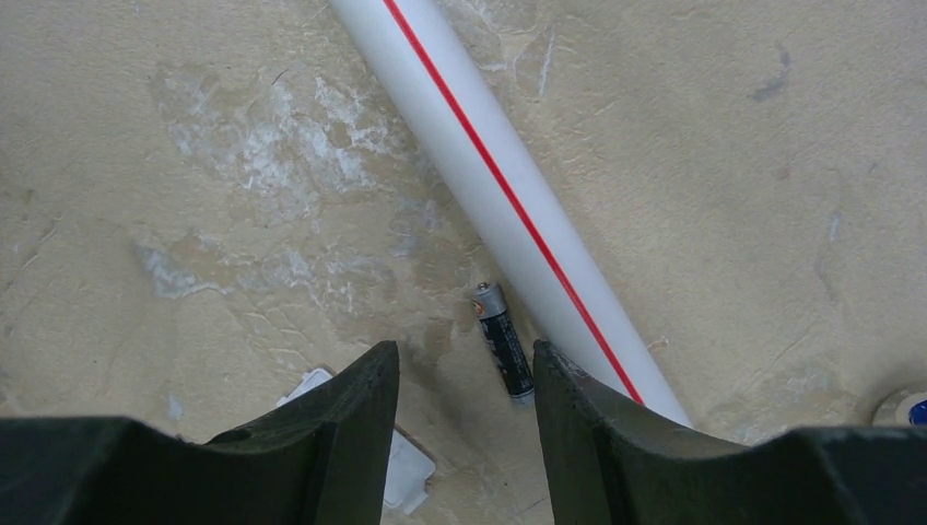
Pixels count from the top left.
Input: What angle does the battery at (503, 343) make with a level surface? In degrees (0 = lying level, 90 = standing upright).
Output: 1 deg
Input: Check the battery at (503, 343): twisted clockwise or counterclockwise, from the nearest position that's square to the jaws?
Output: Counterclockwise
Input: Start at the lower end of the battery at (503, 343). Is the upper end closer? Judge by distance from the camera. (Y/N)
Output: Y
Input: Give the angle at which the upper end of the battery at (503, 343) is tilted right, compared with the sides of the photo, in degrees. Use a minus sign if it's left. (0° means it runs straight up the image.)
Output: -20
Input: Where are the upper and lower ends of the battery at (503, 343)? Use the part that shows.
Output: (481, 283) and (527, 406)
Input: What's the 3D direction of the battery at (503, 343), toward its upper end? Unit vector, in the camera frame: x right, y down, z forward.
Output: (-0.35, -0.93, -0.14)
